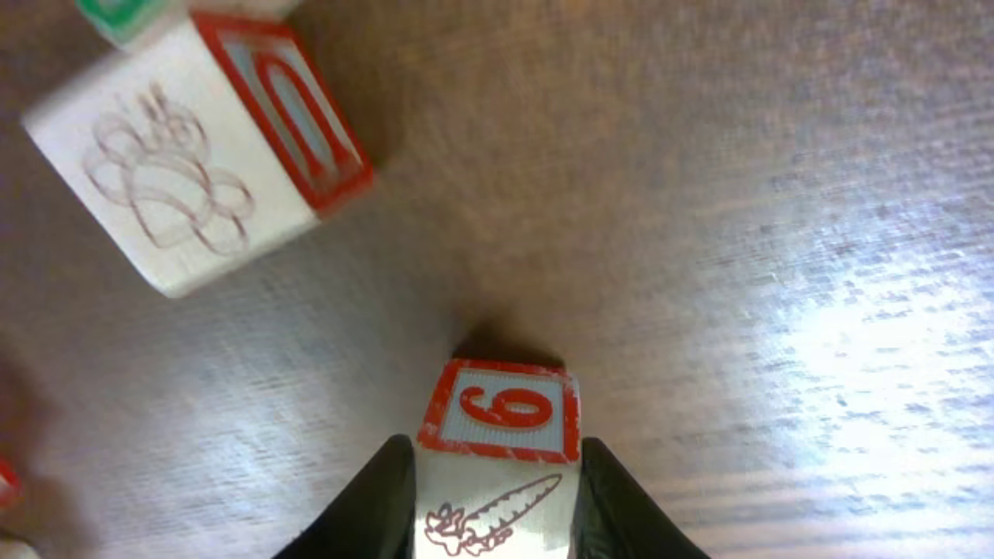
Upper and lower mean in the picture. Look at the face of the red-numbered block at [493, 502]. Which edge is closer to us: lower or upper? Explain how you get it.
Normal (right, down, forward): (-0.04, 0.10, -0.99)
Result: the upper edge
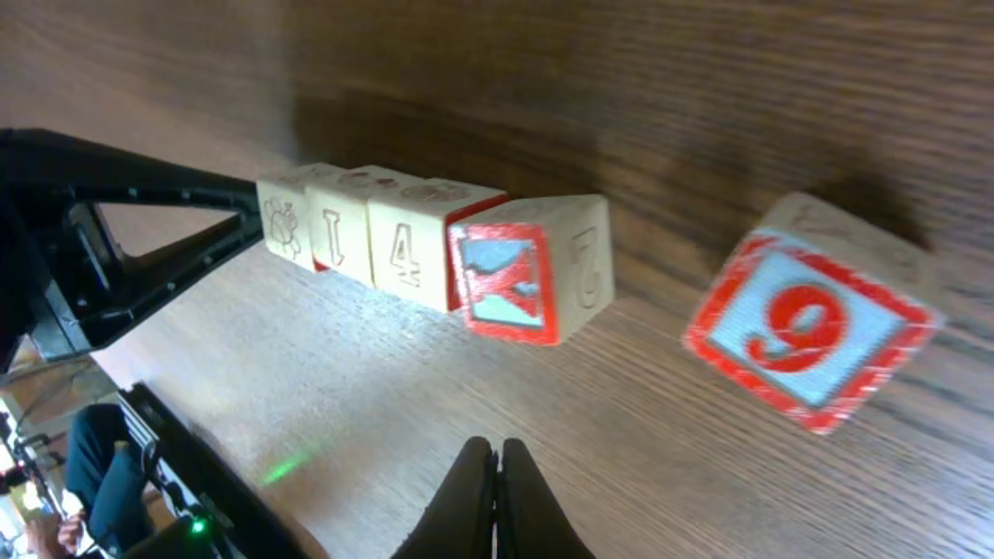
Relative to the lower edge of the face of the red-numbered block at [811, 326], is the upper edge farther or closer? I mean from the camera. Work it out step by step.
Normal (right, down, forward): (-0.62, 0.29, -0.73)
Result: closer
